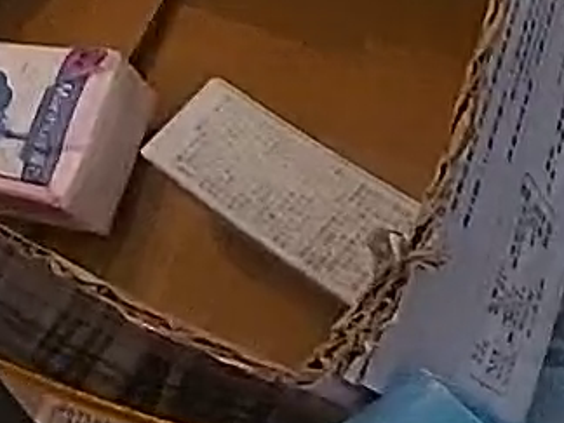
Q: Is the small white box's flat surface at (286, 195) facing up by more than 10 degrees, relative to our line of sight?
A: Yes
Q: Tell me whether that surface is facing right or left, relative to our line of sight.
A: Left
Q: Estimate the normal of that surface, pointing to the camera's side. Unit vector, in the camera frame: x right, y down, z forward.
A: [-0.34, -0.39, -0.86]
